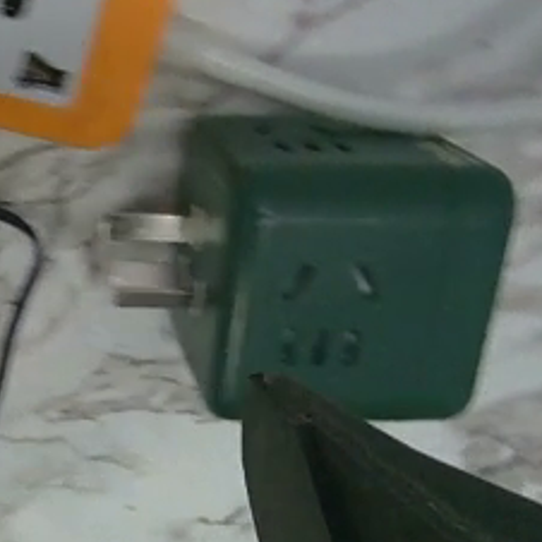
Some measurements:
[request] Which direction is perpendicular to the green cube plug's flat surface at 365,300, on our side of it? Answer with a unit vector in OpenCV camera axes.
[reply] (0.28, 0.36, -0.89)
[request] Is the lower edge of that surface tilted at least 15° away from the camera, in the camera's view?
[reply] yep
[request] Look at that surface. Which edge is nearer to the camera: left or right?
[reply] left
